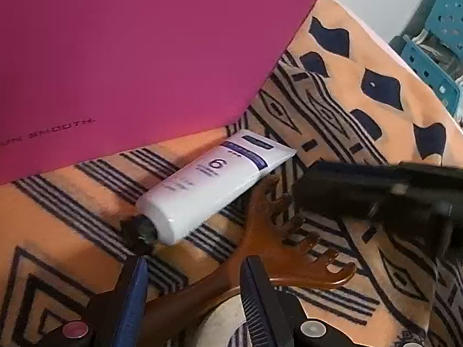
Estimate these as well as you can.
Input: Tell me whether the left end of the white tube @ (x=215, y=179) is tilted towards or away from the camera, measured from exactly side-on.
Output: Towards.
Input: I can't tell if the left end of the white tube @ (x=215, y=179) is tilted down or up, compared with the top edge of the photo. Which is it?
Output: Down.
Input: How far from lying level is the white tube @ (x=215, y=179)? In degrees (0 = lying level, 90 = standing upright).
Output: 4 degrees.
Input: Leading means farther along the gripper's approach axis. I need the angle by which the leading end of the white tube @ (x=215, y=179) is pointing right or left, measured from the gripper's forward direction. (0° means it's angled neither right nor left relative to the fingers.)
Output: 43 degrees right.
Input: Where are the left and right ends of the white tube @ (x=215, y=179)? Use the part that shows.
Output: (x=148, y=227) and (x=282, y=131)
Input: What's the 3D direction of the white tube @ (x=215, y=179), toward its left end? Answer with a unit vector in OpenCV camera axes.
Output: (-0.59, 0.43, -0.69)
